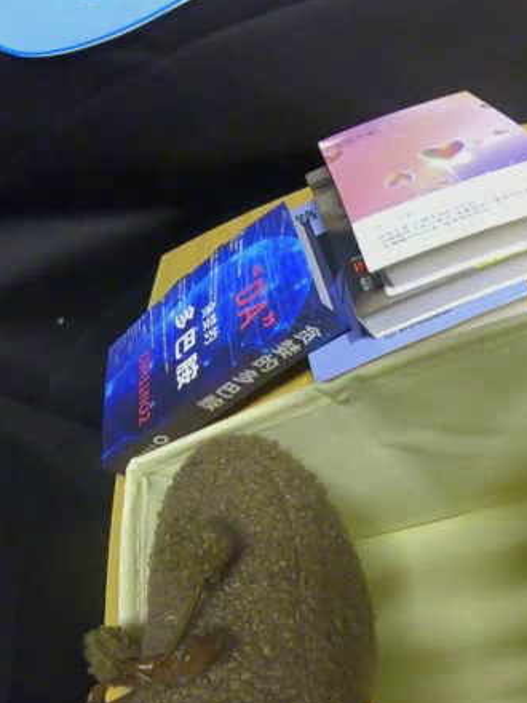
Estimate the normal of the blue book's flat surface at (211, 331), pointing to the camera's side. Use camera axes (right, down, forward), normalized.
[-0.70, -0.41, -0.59]
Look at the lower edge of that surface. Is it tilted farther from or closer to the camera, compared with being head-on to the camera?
closer
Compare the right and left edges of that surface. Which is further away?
left
